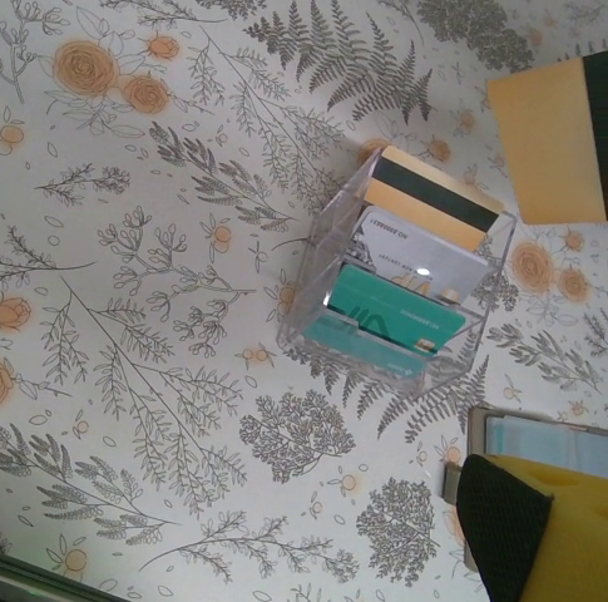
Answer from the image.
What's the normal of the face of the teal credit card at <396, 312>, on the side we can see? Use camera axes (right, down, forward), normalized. (0.10, 0.56, -0.82)
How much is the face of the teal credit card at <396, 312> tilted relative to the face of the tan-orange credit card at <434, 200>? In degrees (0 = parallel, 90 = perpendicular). 8°.
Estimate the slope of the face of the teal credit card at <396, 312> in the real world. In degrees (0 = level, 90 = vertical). 49°.
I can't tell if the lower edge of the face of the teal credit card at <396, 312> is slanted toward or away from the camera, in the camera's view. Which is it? Away.
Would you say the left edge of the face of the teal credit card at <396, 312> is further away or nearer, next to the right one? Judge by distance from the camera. Nearer.
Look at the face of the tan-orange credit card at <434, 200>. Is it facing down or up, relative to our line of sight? Down.
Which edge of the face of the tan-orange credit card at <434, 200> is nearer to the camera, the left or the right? Left.
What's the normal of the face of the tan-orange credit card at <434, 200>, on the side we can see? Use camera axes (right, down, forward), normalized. (0.18, 0.45, -0.87)
